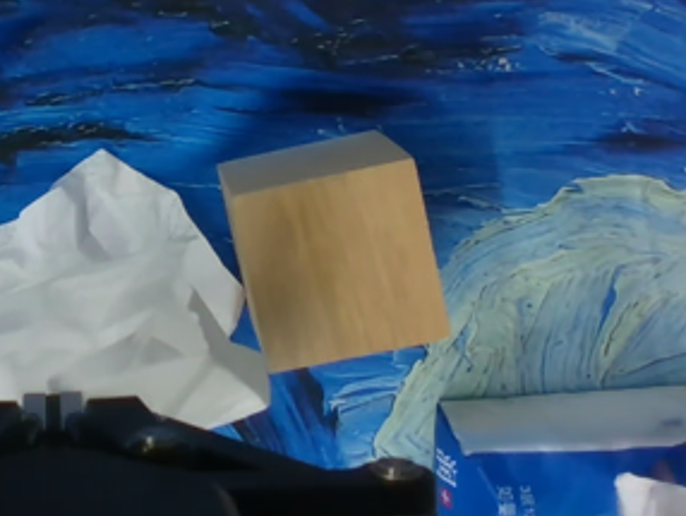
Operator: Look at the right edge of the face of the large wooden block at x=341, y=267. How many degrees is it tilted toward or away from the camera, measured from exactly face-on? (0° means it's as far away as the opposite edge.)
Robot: 11 degrees away
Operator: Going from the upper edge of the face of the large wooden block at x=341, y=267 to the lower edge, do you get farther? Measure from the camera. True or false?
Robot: true
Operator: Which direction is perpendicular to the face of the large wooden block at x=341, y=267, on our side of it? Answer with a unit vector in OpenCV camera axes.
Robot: (0.19, 0.26, -0.95)
